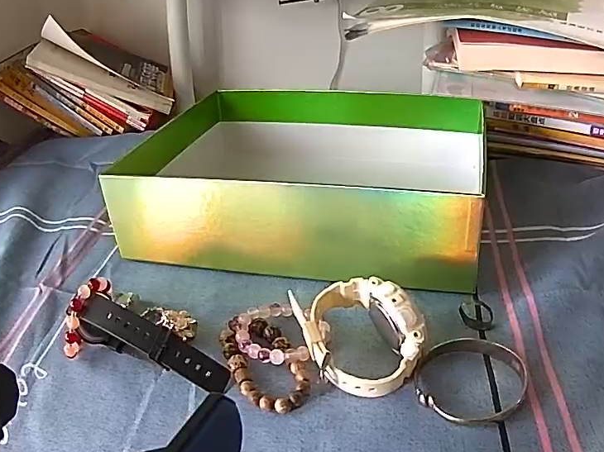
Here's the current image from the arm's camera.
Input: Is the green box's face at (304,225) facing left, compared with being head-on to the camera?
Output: yes
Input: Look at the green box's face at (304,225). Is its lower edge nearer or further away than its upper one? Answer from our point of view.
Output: further away
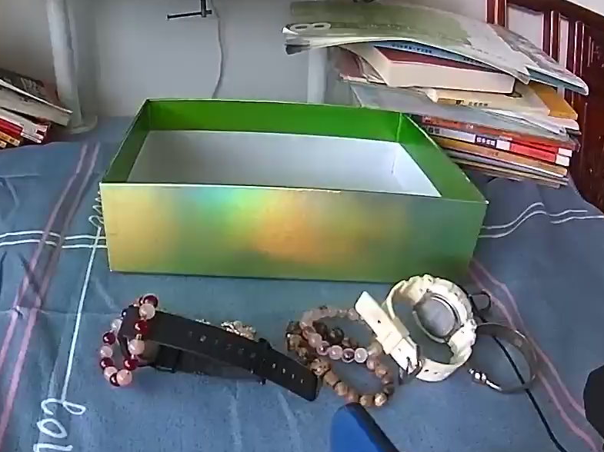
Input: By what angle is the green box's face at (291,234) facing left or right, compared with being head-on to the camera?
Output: right by 7 degrees
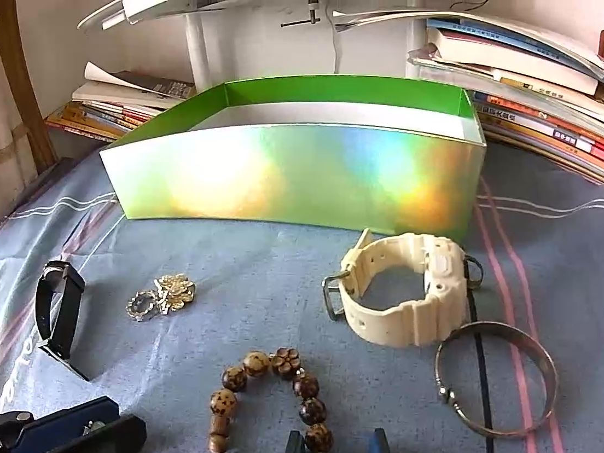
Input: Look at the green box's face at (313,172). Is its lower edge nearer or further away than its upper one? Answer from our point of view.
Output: further away
